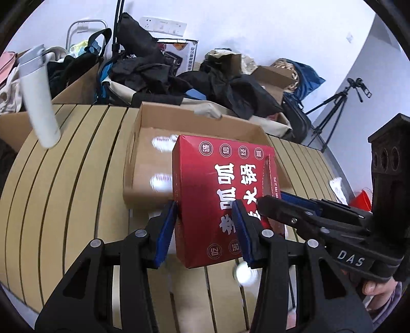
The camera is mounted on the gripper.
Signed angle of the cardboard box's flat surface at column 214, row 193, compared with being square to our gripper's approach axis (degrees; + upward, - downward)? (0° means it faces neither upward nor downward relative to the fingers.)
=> 36
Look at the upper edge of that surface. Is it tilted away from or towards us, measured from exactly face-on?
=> Away.
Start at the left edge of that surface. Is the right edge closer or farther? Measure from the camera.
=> Farther.
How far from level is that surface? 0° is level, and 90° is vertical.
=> 18 degrees.
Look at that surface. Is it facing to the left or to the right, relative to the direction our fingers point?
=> Right.
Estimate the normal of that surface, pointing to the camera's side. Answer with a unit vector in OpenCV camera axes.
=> (0.39, -0.30, -0.87)
